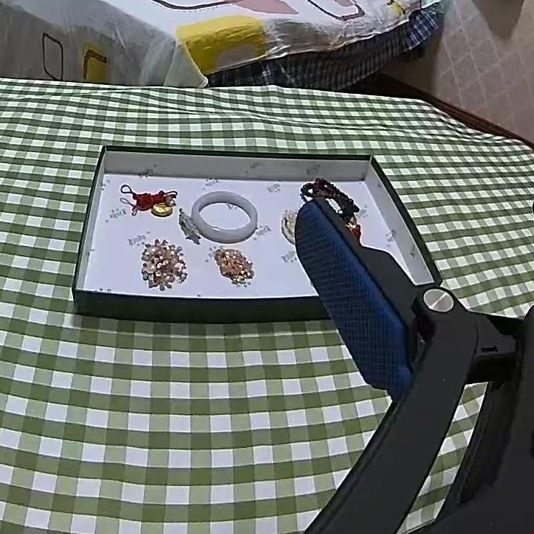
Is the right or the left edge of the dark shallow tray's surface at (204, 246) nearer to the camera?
The left edge.
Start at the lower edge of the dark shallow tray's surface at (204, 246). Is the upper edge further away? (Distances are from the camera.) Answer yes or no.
Yes.
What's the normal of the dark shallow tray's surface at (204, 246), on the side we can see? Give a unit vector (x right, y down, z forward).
x=0.22, y=-0.65, z=-0.72
